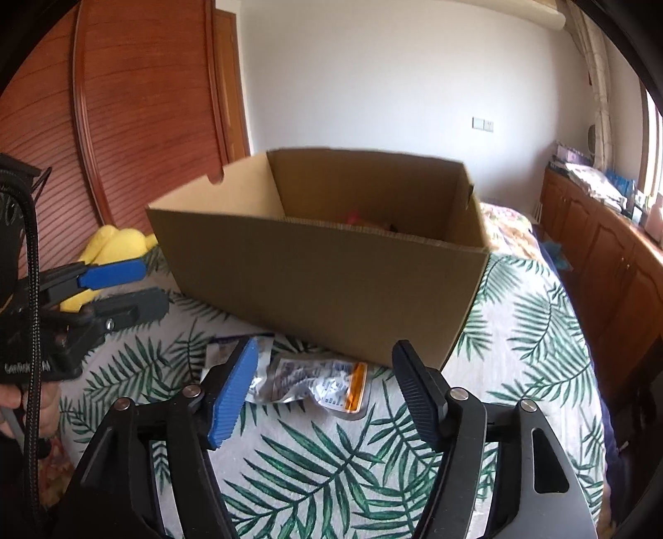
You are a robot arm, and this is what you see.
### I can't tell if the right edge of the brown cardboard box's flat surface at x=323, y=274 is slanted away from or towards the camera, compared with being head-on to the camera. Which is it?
towards the camera

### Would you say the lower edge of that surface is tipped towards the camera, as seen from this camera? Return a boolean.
false

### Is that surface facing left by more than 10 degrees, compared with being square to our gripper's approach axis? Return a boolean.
true

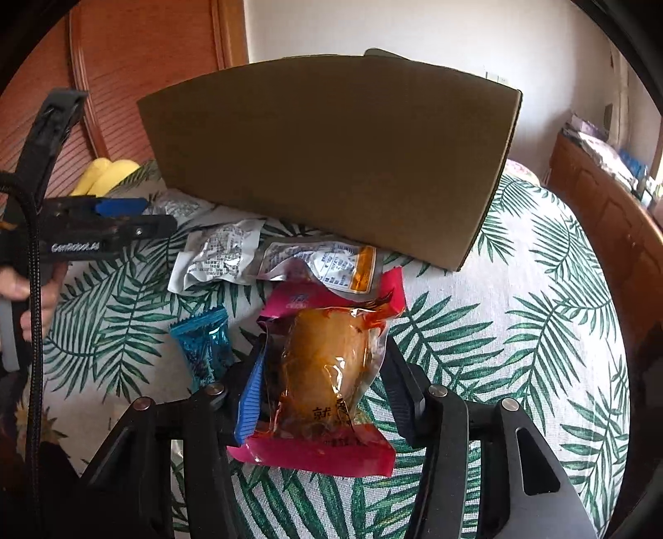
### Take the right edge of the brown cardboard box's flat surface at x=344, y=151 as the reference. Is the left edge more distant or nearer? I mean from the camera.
more distant

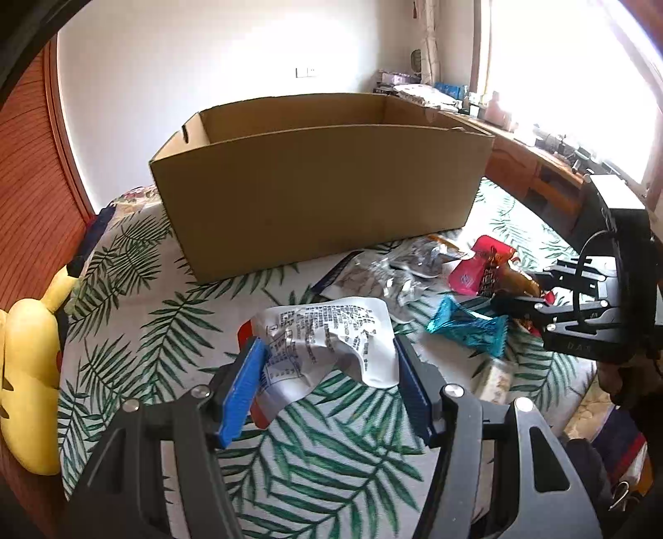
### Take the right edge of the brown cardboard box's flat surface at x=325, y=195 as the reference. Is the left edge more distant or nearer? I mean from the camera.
nearer

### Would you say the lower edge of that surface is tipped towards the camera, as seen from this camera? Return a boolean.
false

